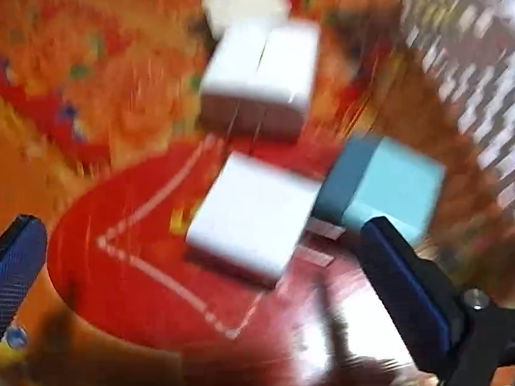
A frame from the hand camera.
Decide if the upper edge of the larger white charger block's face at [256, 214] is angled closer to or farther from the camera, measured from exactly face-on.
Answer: Farther
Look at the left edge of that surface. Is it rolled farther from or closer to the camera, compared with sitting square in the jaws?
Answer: Farther
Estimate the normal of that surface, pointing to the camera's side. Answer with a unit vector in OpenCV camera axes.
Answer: (-0.02, -0.43, -0.90)
